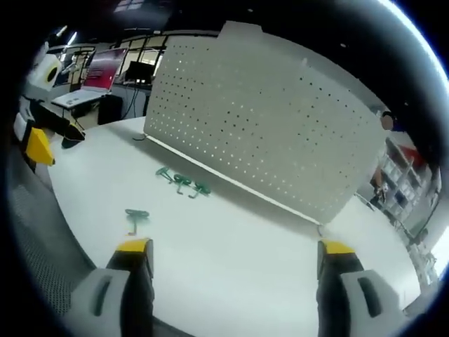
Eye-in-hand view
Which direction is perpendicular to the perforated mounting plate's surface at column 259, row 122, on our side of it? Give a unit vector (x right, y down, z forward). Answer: x=-0.34, y=0.35, z=-0.87
